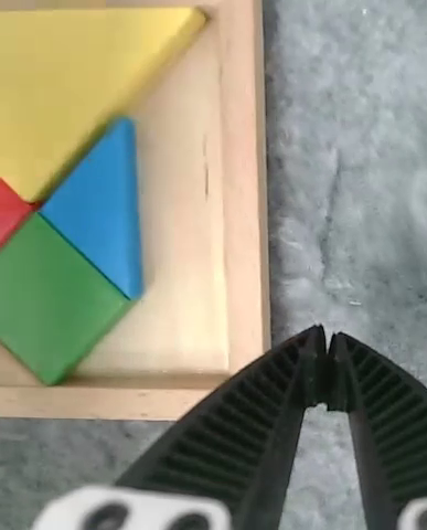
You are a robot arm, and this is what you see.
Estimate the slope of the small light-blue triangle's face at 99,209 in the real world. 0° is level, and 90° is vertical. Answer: 1°
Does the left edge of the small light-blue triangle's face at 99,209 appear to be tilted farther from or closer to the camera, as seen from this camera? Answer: farther from the camera
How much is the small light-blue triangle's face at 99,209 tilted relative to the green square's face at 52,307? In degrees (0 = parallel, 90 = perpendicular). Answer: 1°
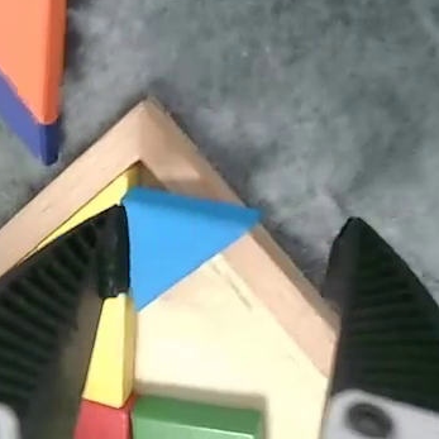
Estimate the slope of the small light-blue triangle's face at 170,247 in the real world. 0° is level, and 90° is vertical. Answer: 8°
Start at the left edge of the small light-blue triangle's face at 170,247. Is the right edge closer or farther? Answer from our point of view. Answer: closer
